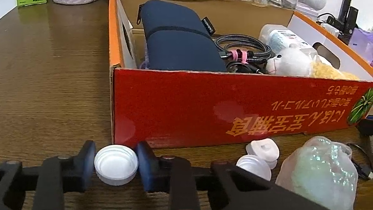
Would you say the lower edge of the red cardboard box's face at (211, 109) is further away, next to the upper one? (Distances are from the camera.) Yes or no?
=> Yes
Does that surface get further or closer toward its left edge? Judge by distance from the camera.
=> Closer
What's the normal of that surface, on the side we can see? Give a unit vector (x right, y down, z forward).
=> (0.22, 0.67, -0.71)
